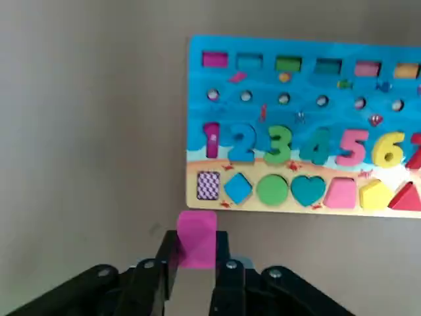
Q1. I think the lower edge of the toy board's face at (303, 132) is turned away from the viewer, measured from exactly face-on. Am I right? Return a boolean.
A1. True

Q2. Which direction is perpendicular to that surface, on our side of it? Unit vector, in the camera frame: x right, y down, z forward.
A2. (-0.02, 0.26, -0.97)

